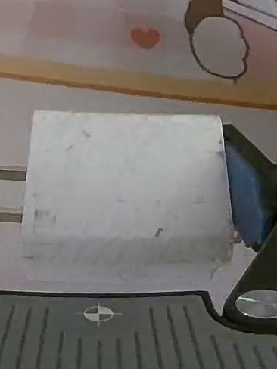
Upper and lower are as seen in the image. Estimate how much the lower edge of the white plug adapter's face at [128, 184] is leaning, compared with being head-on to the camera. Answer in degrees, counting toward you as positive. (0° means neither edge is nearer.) 18
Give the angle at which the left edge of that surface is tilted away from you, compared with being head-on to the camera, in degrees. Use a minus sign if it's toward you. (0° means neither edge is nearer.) -3
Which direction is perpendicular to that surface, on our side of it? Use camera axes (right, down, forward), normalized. (0.06, -0.31, -0.95)
